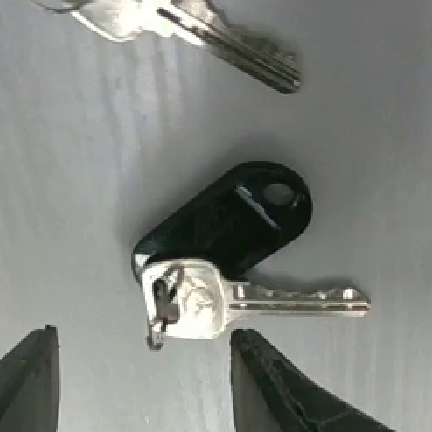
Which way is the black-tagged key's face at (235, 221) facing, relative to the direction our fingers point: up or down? Up.
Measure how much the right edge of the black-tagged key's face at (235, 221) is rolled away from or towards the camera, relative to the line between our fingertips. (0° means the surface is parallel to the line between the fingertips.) Towards by 17°.
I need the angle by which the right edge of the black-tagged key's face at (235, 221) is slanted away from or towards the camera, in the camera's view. Towards by 12°.
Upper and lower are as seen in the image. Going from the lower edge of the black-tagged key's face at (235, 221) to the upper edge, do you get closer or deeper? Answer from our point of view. Closer.
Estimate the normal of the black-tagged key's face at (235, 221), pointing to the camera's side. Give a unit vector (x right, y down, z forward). (-0.21, 0.43, -0.88)
